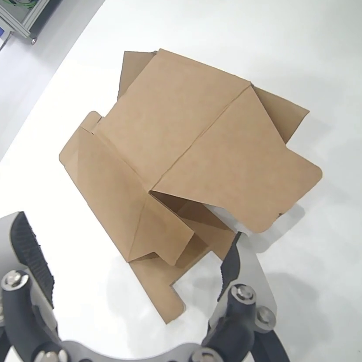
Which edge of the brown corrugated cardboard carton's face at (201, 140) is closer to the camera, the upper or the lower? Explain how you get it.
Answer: Normal (right, down, forward): x=-0.33, y=-0.37, z=-0.87
Result: lower
